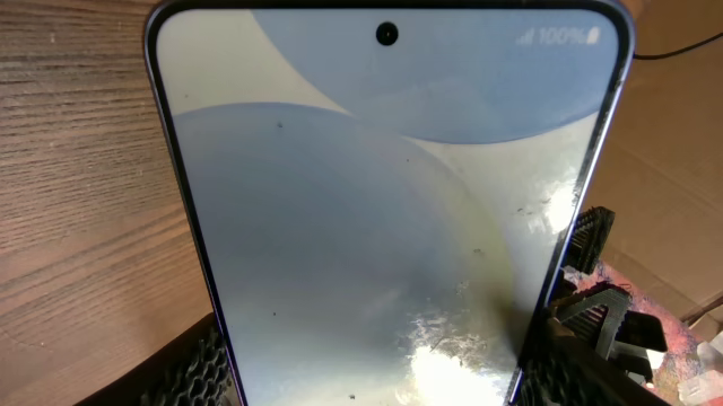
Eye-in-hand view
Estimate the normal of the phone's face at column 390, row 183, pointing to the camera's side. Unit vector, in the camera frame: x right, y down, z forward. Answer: (-0.04, 0.48, -0.88)
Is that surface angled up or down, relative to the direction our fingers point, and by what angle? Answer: down by 3 deg
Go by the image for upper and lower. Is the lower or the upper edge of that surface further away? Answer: lower
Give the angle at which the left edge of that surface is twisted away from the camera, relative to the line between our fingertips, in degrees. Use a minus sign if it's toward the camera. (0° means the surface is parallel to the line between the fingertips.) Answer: 2
